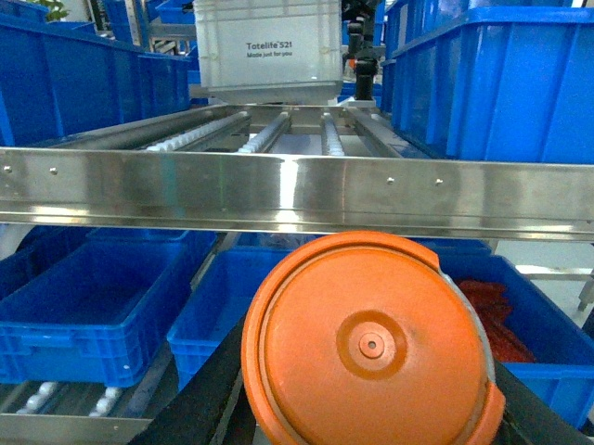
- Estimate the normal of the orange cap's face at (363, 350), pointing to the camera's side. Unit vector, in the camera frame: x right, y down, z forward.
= (-0.03, -0.26, -0.96)
